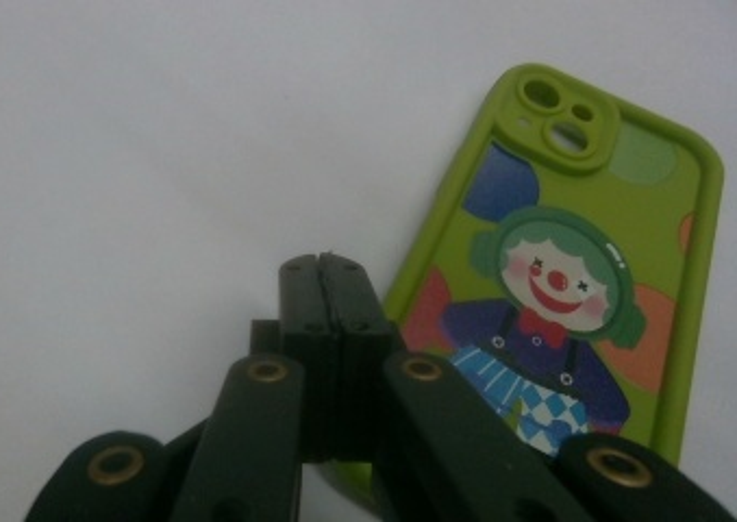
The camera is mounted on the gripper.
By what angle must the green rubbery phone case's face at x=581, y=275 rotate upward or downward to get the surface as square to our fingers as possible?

turn it downward by 43 degrees

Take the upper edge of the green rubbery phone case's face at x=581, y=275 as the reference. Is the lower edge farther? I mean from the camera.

no

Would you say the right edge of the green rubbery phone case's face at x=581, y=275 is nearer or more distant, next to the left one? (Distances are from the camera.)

more distant

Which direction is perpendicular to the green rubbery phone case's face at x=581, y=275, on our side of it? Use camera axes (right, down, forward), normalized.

[0.25, -0.43, -0.87]

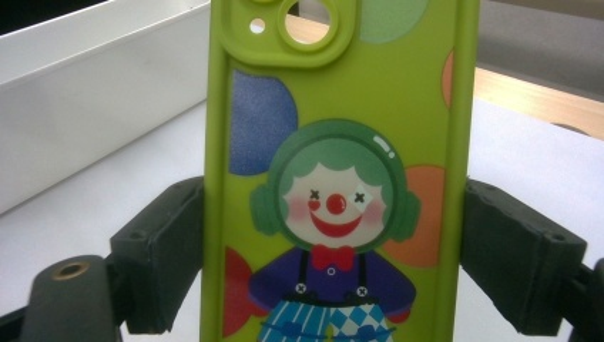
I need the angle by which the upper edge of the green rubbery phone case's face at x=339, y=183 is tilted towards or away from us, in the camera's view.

towards us by 5 degrees

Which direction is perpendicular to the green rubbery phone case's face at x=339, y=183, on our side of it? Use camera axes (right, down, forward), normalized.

[-0.03, 0.05, -1.00]

